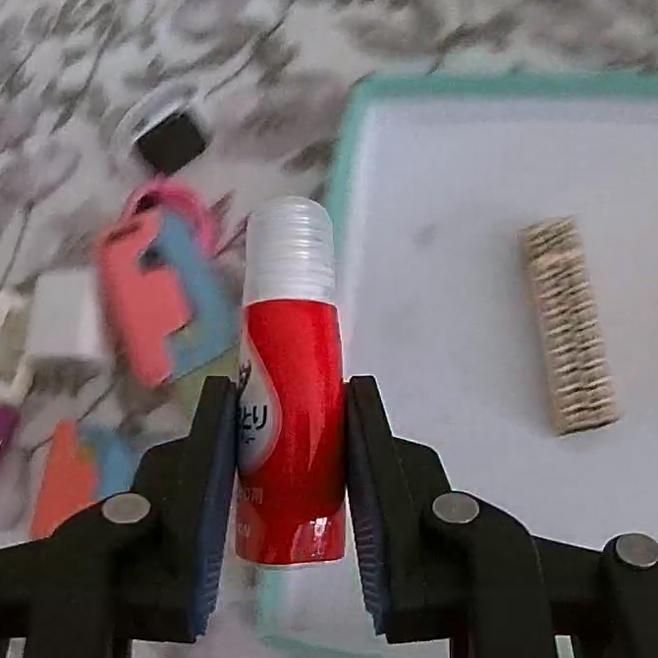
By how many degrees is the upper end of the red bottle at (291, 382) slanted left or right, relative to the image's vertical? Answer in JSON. {"direction": "left", "degrees": 1}
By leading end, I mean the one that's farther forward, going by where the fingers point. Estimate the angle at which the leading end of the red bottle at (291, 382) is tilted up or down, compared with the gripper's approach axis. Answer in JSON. {"direction": "up", "degrees": 54}
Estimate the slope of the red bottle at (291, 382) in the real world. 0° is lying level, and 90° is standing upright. 8 degrees
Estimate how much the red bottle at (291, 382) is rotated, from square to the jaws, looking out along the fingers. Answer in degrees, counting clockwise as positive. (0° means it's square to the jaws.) -1
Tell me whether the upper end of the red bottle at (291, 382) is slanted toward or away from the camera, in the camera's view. Away
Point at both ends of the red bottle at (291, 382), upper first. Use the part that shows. (288, 197) and (293, 565)
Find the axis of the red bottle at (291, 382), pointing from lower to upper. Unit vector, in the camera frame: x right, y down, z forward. [-0.03, -0.98, 0.22]
